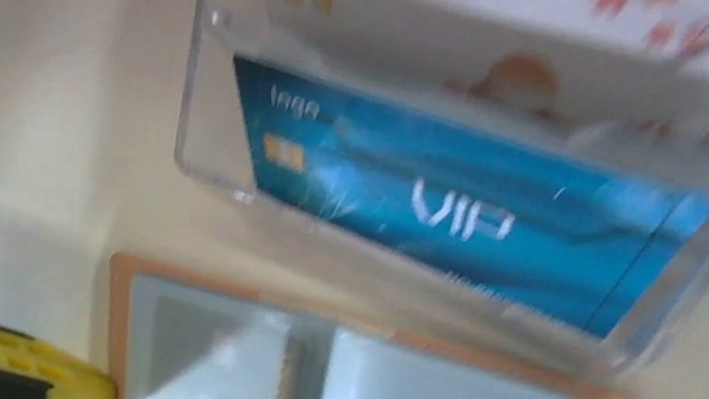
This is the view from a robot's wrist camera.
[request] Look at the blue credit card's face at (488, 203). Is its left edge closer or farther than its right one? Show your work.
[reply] Normal (right, down, forward): (-0.43, 0.60, -0.68)
Result: farther
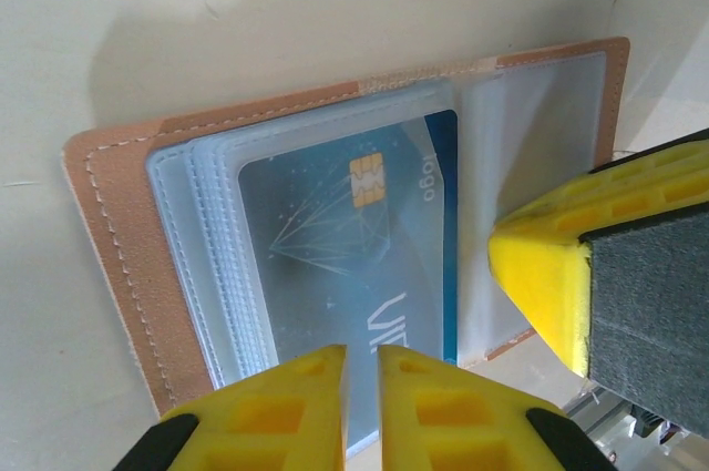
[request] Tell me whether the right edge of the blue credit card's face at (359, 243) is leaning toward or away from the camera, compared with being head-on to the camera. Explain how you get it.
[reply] Normal (right, down, forward): (0.52, 0.36, -0.77)
Result: away from the camera
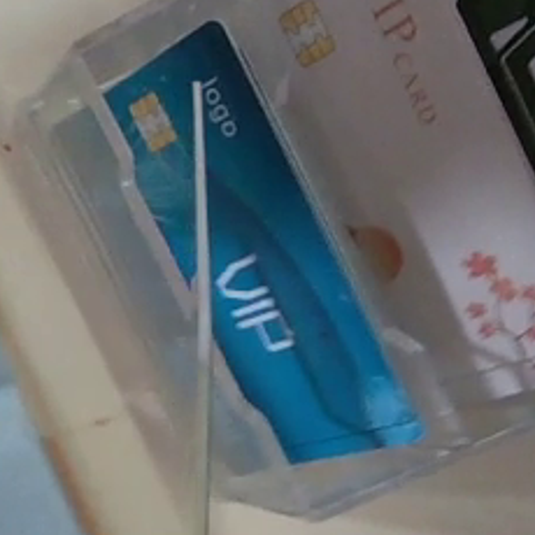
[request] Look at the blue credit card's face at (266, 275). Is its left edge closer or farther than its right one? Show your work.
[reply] Normal (right, down, forward): (-0.50, 0.34, -0.79)
Result: farther
